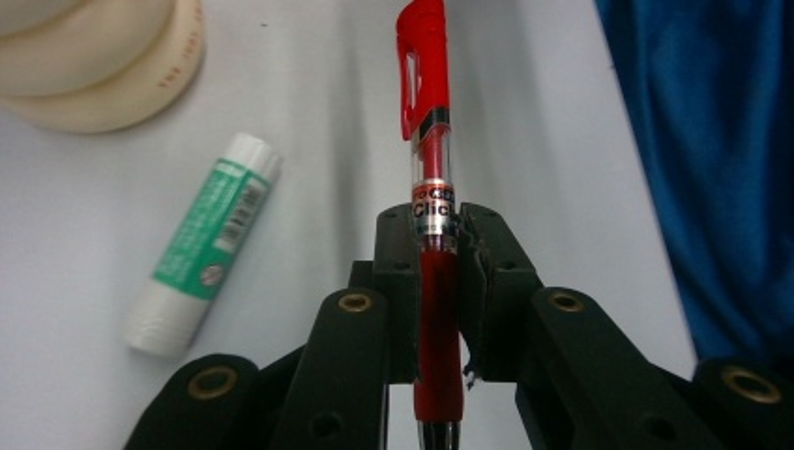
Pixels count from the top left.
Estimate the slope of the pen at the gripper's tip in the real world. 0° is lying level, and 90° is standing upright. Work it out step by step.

Ends: upper <423, 0>; lower <443, 449>
Axis, lower to upper (right, down, forward): x=-0.03, y=-0.98, z=0.19
Up: x=0.06, y=-0.21, z=-0.98
Result: 1 degree

